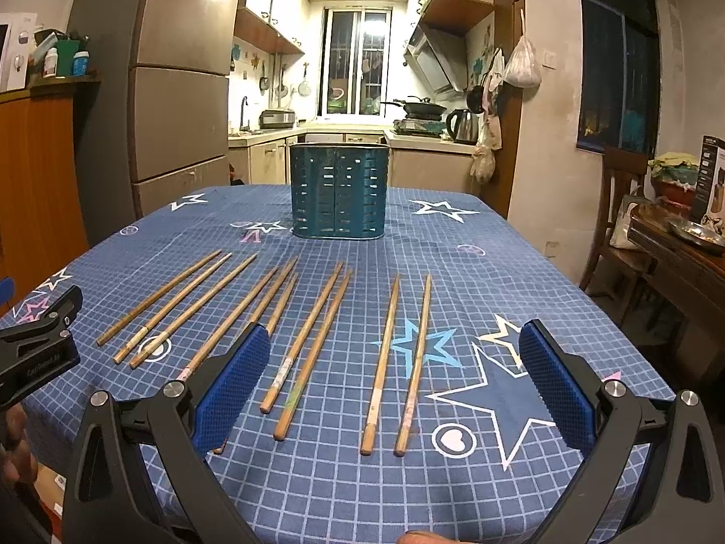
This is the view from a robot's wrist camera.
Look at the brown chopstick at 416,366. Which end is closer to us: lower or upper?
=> Lower
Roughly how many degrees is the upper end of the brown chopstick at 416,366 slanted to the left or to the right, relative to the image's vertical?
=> 9 deg right
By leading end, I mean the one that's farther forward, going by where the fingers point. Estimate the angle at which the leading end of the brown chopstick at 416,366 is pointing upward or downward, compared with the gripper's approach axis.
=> 5 deg up
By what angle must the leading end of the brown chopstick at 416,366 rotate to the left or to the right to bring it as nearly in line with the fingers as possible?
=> Turn it 10 deg left
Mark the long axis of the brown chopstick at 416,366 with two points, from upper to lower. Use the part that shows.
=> 430,274 and 400,456
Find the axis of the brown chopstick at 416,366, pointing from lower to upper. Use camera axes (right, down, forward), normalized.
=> (0.26, -0.45, 0.86)
